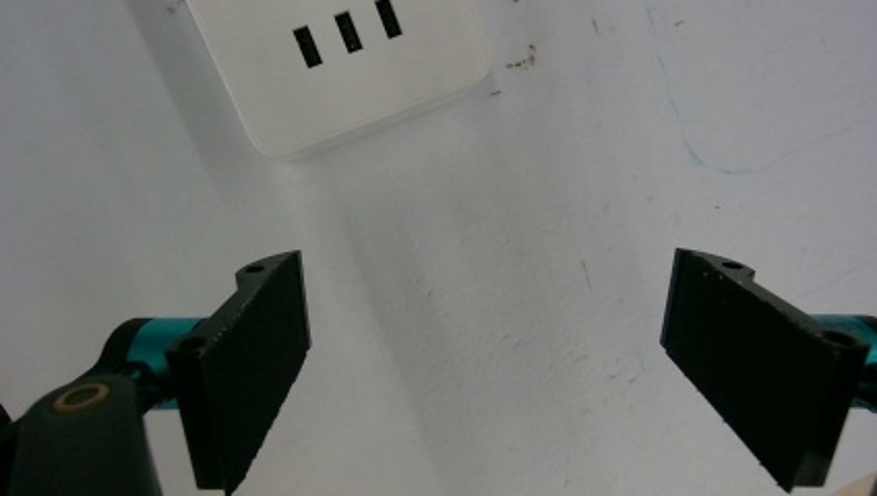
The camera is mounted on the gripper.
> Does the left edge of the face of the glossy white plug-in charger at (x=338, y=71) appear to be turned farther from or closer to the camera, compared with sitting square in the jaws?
closer
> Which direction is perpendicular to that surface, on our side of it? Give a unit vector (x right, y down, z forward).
[0.16, 0.15, -0.98]
